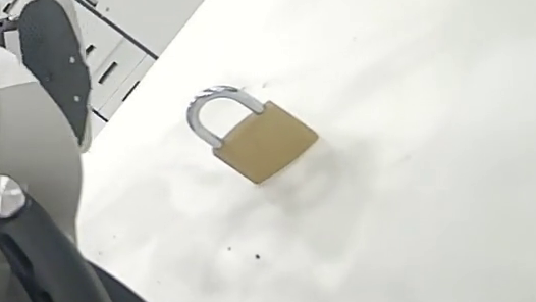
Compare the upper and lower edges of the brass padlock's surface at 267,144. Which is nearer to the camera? the upper edge
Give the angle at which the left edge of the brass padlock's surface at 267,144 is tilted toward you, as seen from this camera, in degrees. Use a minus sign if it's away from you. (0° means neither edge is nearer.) 7
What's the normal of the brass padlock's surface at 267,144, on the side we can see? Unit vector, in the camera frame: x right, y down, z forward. [0.10, 0.44, -0.89]
